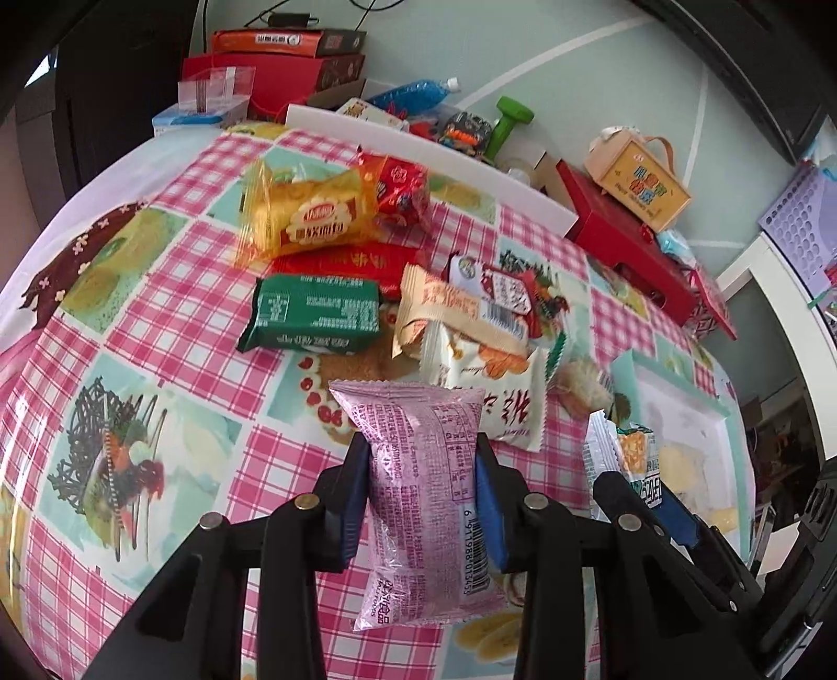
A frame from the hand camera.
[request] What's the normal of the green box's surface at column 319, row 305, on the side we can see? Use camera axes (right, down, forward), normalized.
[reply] (0.29, -0.57, -0.77)
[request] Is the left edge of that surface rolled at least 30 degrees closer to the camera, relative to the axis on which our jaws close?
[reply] nope
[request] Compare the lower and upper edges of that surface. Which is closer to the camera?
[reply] lower
